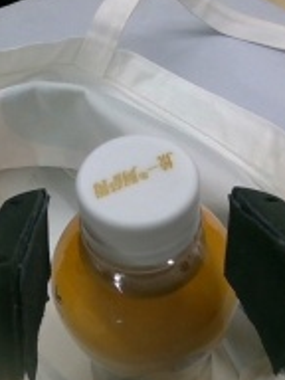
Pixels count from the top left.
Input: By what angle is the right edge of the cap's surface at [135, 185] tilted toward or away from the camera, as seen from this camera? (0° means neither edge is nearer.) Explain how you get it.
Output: Normal (right, down, forward): [-0.05, -0.59, -0.80]
Result: 4° toward the camera
